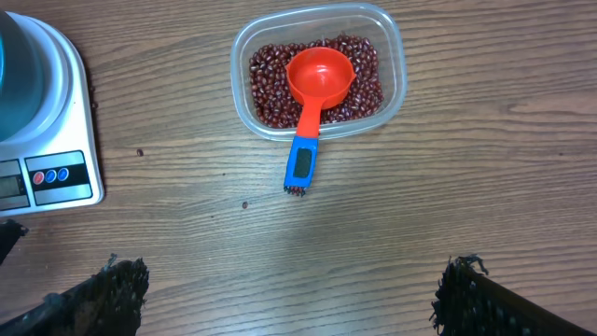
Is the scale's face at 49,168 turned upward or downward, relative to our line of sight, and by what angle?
8° down
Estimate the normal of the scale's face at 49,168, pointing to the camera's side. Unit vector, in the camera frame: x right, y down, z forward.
(0.01, 0.10, -0.99)
